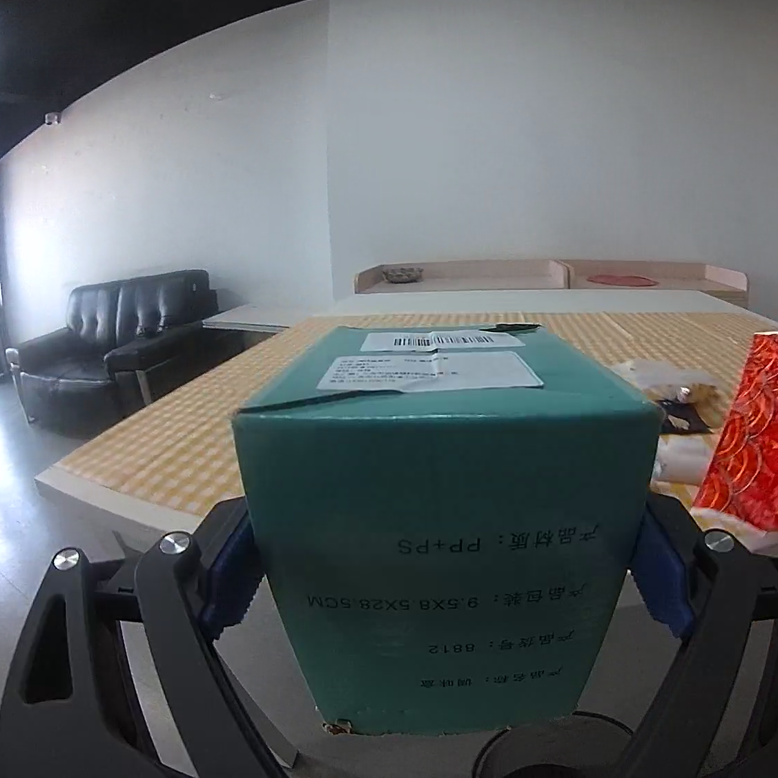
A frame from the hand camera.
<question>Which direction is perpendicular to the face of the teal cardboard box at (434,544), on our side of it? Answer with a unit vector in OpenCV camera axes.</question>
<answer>[-0.09, 0.32, -0.95]</answer>
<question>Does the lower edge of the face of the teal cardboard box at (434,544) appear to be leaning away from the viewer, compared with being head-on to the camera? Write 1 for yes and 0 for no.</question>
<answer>1</answer>
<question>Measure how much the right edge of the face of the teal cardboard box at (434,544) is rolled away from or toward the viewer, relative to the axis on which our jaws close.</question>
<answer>Away from the viewer by 2 degrees.</answer>
